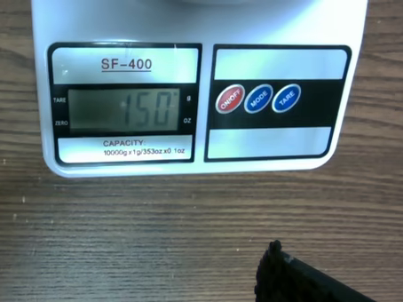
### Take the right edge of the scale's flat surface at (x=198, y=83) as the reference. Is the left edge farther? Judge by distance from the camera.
no

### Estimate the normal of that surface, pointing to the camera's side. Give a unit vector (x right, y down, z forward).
(0.33, 0.27, -0.91)

